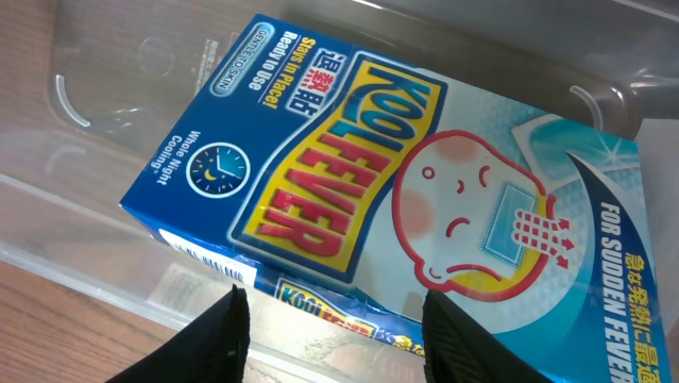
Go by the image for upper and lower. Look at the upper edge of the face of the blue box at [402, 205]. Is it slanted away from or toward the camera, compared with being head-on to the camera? away
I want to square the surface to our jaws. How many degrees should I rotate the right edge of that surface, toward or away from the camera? turn it 5 degrees toward the camera
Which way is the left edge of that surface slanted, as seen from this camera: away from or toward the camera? toward
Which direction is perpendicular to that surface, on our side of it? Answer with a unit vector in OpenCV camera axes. x=0.09, y=-0.38, z=-0.92
